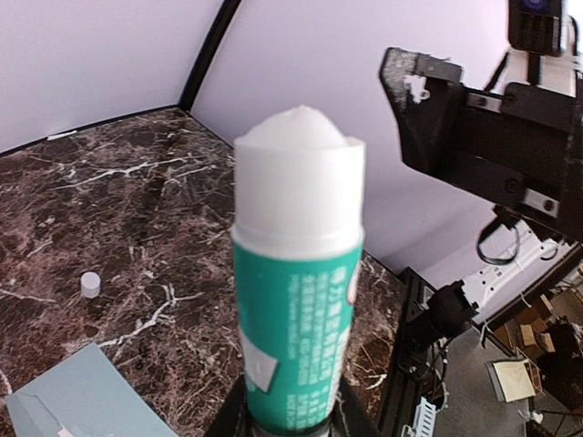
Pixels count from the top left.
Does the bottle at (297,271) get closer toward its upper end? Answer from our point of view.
yes
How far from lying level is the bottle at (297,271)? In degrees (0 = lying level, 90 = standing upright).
58 degrees
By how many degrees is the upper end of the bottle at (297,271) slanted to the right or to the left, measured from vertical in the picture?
right by 4 degrees
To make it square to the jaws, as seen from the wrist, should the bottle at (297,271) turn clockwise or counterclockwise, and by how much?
turn it CCW by 4 degrees
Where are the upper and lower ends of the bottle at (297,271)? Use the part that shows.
(307,106) and (284,436)
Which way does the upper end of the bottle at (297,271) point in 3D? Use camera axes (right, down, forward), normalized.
[0.05, -0.94, -0.33]
